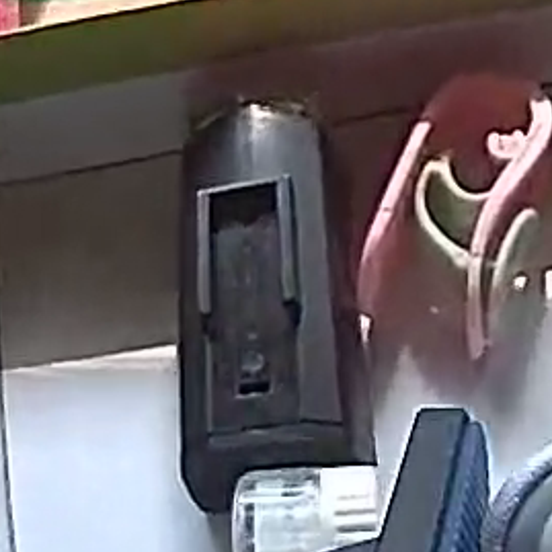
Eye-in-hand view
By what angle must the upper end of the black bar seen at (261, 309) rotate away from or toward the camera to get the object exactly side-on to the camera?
turn it toward the camera by 32°
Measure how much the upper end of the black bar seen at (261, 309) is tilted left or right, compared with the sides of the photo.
left by 4°
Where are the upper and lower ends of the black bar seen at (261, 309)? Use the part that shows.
(250, 103) and (278, 515)
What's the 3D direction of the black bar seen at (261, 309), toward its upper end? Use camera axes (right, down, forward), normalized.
[-0.06, -0.84, 0.54]
